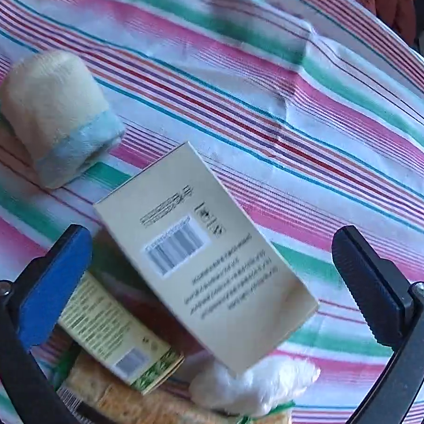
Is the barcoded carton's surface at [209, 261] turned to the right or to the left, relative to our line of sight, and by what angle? to the right by 9 degrees
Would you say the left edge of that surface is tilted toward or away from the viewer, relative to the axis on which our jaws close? toward the viewer
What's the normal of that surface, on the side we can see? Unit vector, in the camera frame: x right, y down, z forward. (0.16, -0.11, -0.98)
